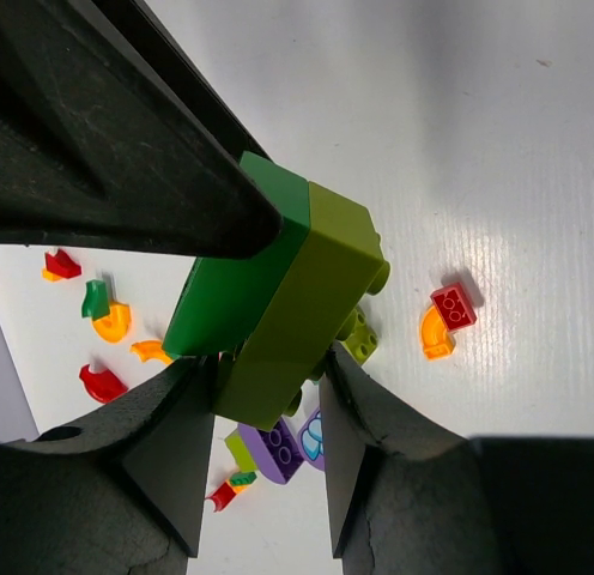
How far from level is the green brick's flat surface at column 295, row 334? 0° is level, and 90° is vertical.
32°
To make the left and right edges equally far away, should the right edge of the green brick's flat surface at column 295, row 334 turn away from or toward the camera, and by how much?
0°
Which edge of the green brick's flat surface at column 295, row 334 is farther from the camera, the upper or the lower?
the lower edge
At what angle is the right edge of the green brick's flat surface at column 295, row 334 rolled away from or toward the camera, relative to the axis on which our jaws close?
0°
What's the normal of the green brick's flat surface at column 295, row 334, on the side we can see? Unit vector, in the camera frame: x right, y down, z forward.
x=0.01, y=0.57, z=-0.82
